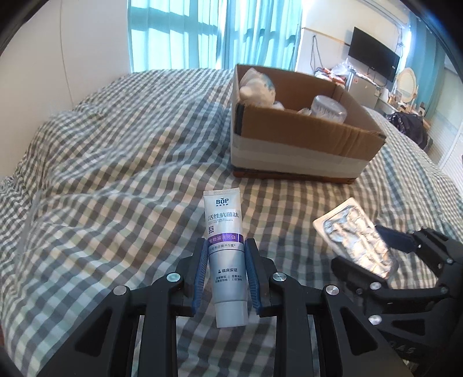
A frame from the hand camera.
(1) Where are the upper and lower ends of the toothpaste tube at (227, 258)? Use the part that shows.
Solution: (222, 189) and (232, 327)
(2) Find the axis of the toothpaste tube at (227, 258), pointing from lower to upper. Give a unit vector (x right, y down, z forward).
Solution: (-0.08, -0.83, 0.56)
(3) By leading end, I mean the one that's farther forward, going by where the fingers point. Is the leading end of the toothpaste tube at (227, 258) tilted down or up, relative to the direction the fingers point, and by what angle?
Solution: up by 44 deg
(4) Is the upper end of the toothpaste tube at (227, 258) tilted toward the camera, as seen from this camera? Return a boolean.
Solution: false
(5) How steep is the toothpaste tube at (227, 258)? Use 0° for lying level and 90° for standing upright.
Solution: 5 deg
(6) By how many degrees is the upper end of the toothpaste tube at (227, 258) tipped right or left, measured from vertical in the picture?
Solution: left by 4 deg
